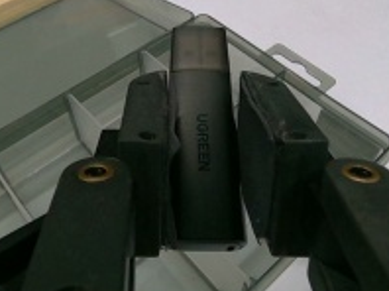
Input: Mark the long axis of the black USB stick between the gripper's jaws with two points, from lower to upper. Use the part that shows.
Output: (x=210, y=249) and (x=197, y=25)
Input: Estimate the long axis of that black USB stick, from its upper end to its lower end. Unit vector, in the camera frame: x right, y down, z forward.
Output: [0.04, 0.91, -0.41]
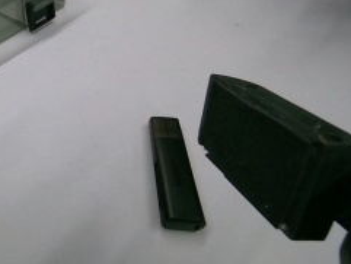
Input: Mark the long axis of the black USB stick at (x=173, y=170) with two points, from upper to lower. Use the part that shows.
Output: (x=162, y=115) and (x=185, y=231)
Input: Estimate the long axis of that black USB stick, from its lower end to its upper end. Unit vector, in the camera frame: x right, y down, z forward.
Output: [-0.15, -0.77, 0.62]
